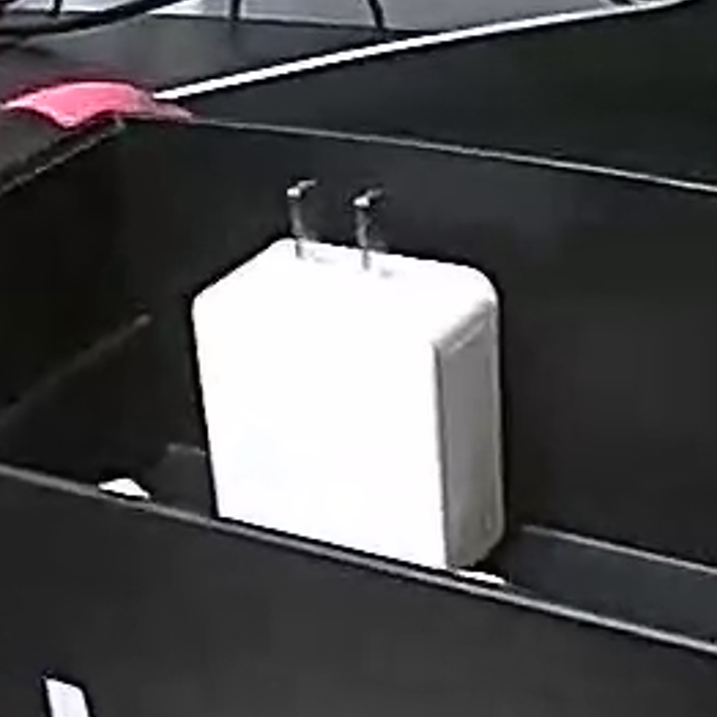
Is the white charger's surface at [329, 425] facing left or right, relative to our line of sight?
Left

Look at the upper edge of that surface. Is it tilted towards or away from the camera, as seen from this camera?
Towards the camera

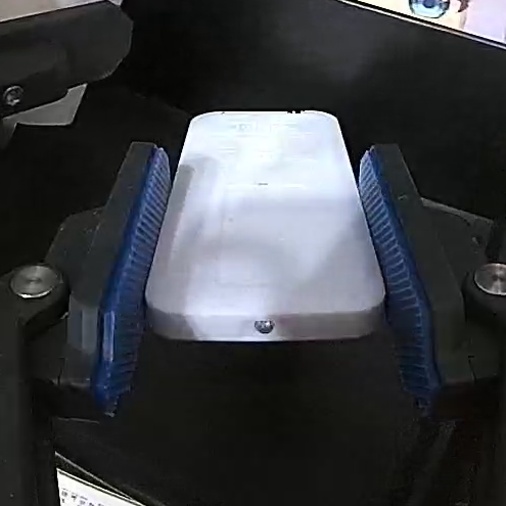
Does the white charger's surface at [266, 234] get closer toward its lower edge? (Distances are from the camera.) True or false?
True

